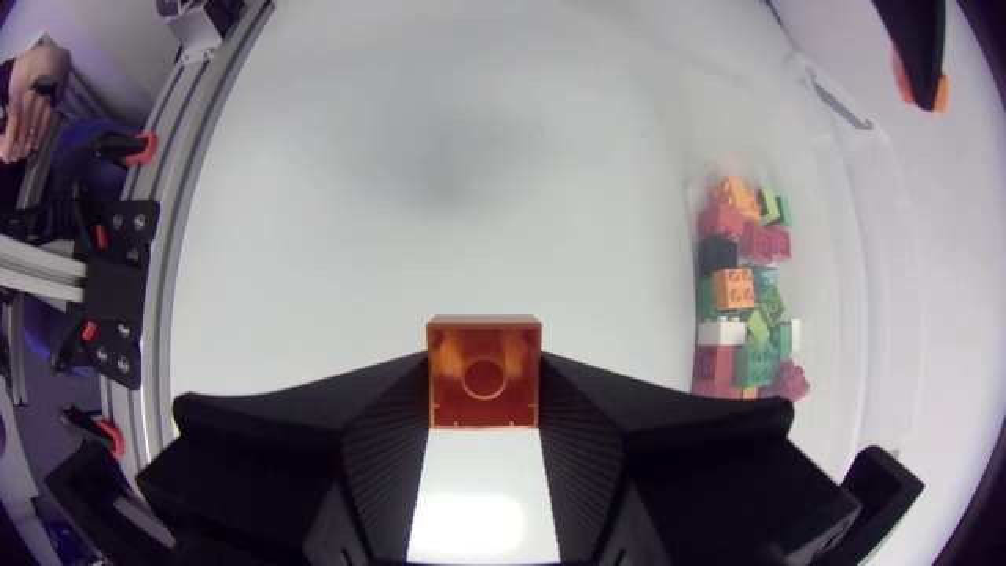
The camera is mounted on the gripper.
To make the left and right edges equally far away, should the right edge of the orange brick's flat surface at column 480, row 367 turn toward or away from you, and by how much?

0 degrees

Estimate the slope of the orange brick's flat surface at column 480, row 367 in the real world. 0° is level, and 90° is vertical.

12 degrees

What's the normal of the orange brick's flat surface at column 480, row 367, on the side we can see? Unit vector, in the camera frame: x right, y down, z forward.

(0.07, 0.05, -1.00)

